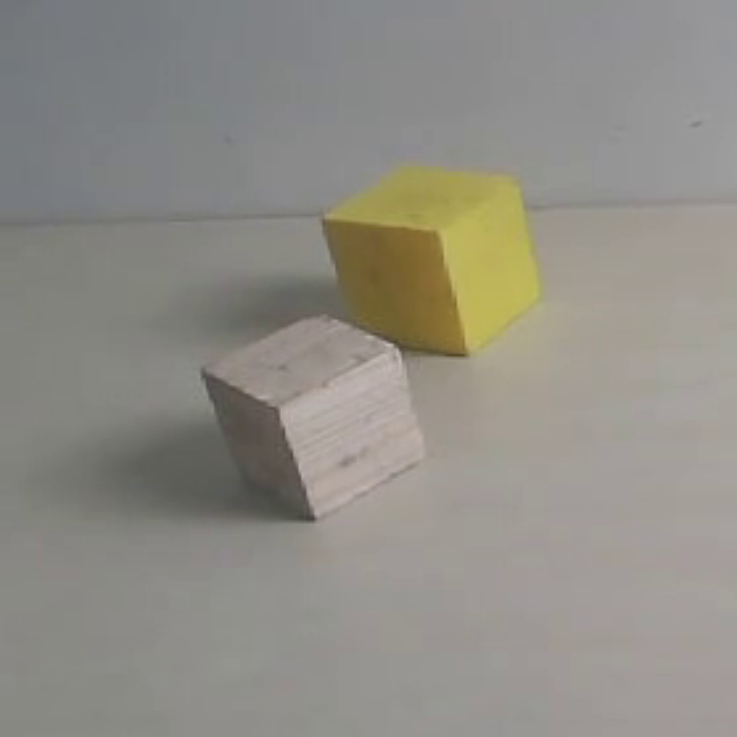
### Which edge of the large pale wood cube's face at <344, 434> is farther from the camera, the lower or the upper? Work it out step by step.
Normal (right, down, forward): (0.56, 0.28, -0.78)
Result: the lower edge

